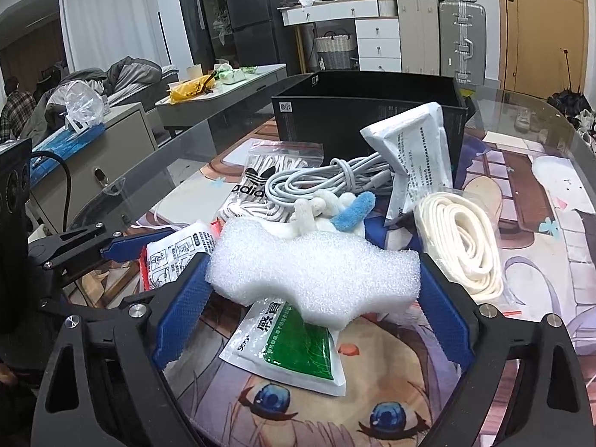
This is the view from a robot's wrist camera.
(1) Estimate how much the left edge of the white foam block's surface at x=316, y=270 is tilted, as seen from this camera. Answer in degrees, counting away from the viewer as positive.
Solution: 4
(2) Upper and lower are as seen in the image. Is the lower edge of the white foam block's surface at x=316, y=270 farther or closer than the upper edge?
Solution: Closer
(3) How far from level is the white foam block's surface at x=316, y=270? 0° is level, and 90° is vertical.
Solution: 14°
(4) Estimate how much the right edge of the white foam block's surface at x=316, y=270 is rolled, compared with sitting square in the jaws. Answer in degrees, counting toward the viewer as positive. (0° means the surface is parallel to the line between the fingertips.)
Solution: 5
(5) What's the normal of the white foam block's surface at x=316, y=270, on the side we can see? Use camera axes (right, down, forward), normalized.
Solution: (-0.12, -0.54, -0.83)
